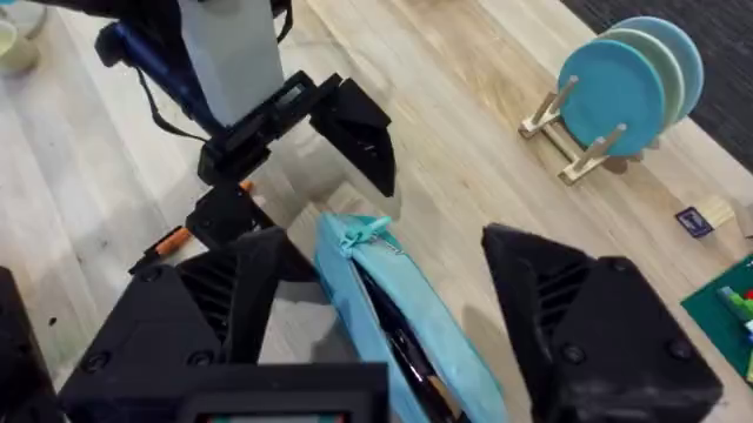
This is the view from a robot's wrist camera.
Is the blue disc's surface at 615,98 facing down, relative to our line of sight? Yes.
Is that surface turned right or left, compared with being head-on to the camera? Left.
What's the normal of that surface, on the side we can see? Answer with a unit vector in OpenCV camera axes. (-0.85, 0.42, -0.31)
